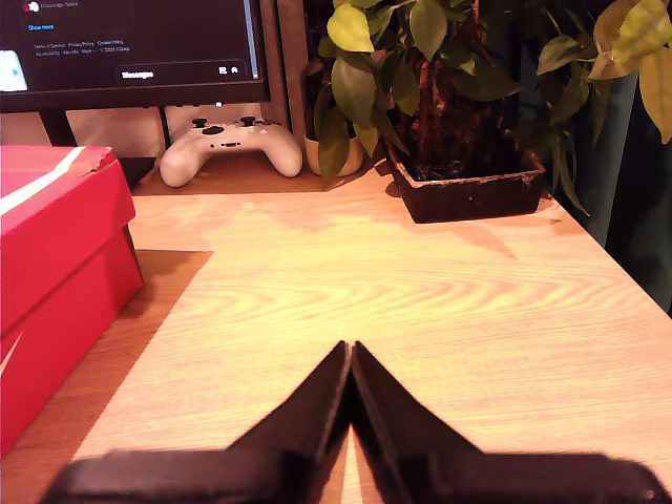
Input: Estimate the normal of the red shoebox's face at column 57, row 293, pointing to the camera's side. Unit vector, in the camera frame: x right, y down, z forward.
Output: (0.98, 0.14, -0.11)
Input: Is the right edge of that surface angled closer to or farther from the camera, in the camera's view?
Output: farther
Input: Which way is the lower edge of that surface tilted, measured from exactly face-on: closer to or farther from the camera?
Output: farther
